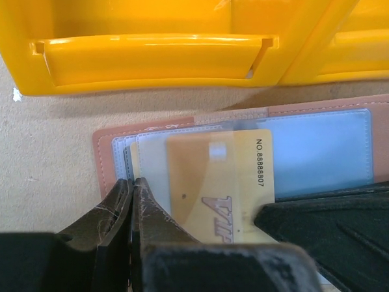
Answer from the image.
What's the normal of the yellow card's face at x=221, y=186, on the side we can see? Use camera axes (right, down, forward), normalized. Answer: x=0.07, y=0.09, z=-0.99
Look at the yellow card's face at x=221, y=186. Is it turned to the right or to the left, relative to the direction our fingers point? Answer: Left.
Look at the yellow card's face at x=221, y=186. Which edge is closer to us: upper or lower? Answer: Upper.
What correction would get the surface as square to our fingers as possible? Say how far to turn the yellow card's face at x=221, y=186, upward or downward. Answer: Turn it down by 44°.
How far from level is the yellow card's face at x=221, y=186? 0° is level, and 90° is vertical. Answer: 13°.
